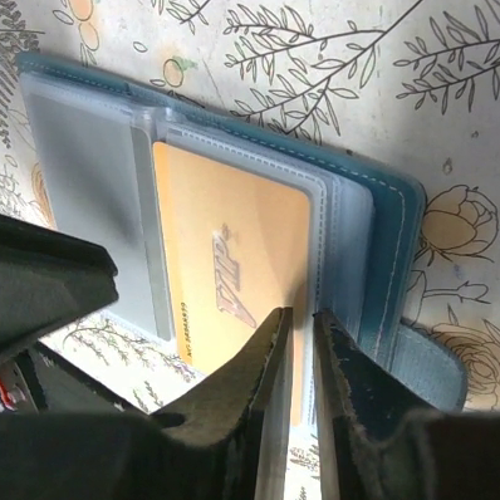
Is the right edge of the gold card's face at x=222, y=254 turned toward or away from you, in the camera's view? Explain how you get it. Normal (right, down, forward): x=-0.63, y=0.43, z=-0.65
Result: Toward me.
